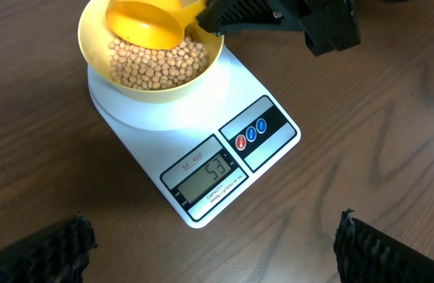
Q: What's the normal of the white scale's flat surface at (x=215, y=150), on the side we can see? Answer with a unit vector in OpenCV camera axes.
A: x=0.18, y=-0.24, z=-0.95
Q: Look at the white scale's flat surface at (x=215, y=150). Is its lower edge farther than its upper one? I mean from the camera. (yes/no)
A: No.
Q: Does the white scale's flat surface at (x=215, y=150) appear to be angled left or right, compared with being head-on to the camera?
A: Right.
